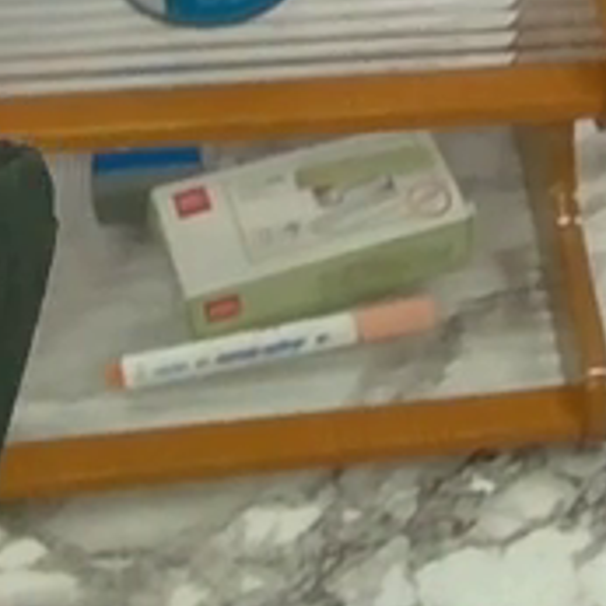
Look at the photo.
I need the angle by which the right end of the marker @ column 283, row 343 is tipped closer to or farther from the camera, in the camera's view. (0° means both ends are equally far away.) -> Farther from the camera by 4°.
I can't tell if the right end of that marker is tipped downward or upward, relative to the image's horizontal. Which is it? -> Upward.
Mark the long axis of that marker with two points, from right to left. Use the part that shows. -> column 445, row 309 and column 114, row 378
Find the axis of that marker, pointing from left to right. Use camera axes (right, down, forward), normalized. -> x=0.98, y=-0.18, z=0.09
